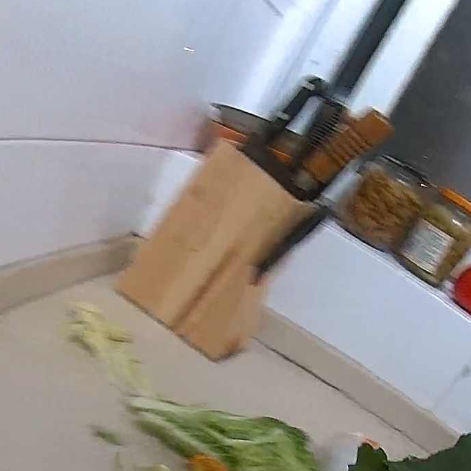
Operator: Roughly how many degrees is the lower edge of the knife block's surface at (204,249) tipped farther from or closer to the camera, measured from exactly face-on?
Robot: 3 degrees farther from the camera
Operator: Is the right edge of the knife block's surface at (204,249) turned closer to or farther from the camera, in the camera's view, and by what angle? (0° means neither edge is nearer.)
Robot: 31 degrees closer to the camera
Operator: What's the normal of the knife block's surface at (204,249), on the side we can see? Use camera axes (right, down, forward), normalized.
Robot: x=-0.46, y=0.01, z=-0.89
